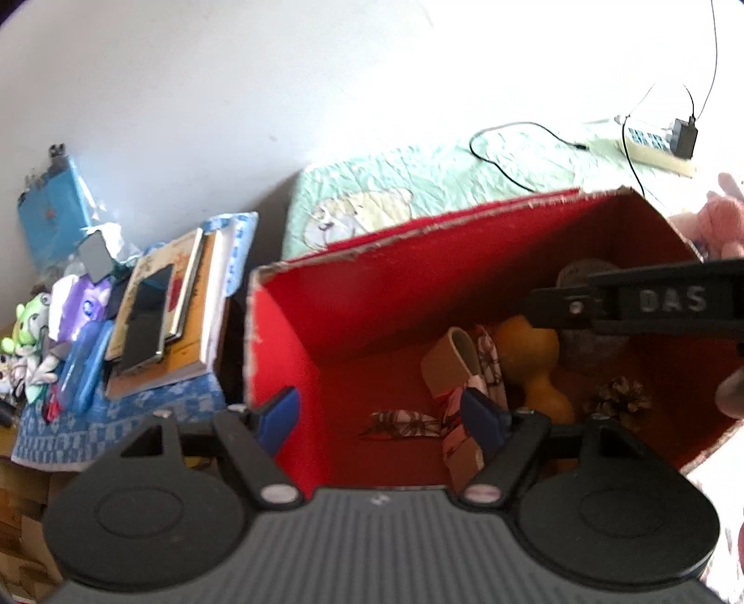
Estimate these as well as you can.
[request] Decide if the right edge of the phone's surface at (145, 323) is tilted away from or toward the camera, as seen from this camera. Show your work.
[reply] Normal (right, down, forward): [-0.22, -0.61, -0.76]
Result: toward
